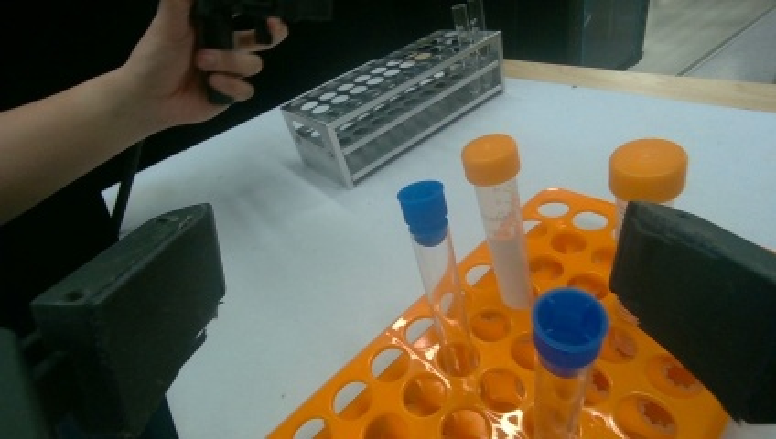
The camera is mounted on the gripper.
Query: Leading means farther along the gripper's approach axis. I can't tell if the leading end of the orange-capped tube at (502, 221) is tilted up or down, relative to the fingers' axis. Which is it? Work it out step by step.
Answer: Ends: lower (517, 309); upper (486, 135)
Axis, upper to lower (right, down, forward): [0.30, 0.77, 0.56]
Fingers: [-0.01, -0.31, 0.95]
Result: Down.
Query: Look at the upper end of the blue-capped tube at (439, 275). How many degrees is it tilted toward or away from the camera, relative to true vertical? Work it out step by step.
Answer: Ends: upper (416, 182); lower (464, 376)
Axis, lower to upper (right, down, forward): [-0.25, -0.82, -0.52]
Up: [-0.24, -0.76, -0.60]
Result: 6 degrees away.
